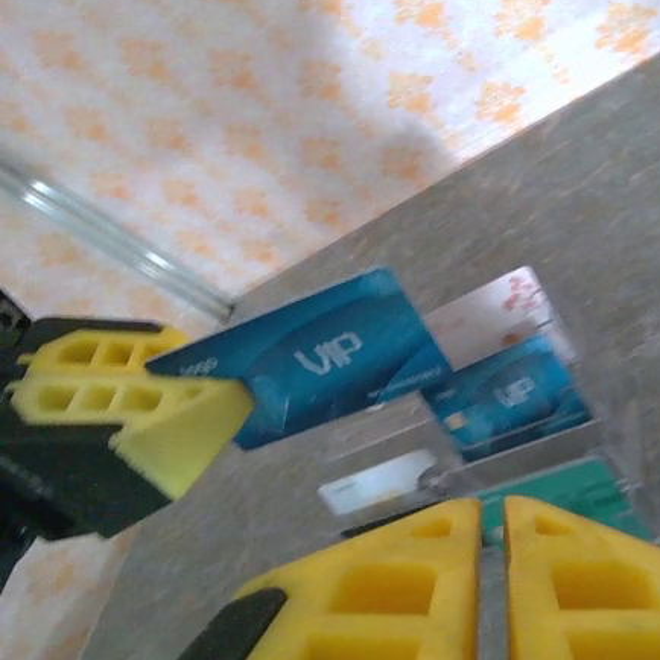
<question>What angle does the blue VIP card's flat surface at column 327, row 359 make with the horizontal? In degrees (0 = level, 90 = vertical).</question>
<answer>87°</answer>
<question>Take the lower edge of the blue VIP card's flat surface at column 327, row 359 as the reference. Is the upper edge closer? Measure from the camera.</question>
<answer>yes</answer>
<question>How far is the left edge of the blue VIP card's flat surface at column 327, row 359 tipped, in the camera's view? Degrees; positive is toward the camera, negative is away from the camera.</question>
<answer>-6</answer>
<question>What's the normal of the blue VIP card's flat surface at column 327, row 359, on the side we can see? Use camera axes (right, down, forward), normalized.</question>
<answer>[-0.08, 0.64, -0.77]</answer>
